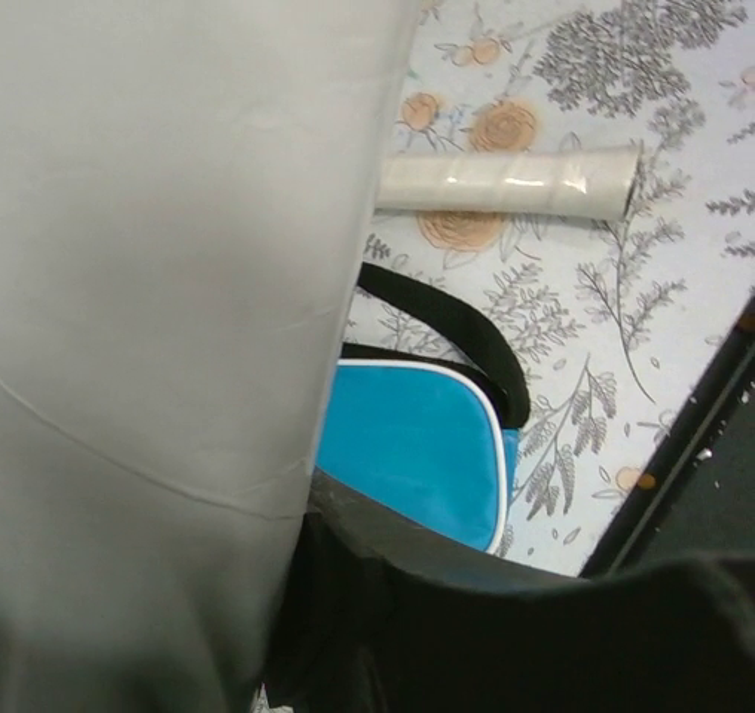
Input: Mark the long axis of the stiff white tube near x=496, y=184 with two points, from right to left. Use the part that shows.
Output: x=634, y=183 and x=379, y=184
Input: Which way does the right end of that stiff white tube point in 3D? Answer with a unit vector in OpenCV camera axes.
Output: (0.98, 0.13, -0.16)
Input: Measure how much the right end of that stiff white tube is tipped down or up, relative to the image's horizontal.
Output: 0°.
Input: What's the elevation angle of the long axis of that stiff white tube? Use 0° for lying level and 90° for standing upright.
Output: 4°.
